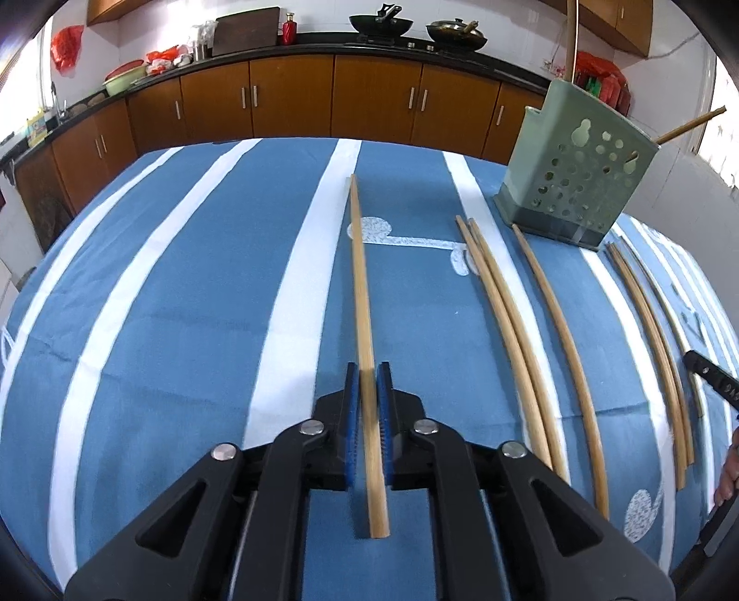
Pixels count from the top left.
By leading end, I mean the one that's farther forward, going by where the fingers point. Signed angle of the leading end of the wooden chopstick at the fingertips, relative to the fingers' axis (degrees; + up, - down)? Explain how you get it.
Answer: Ends: upper 353,174; lower 380,537
Axis, lower to upper (right, down, forward): (-0.07, -0.78, 0.62)
Fingers: (-0.01, -0.27, 0.96)
Result: 36
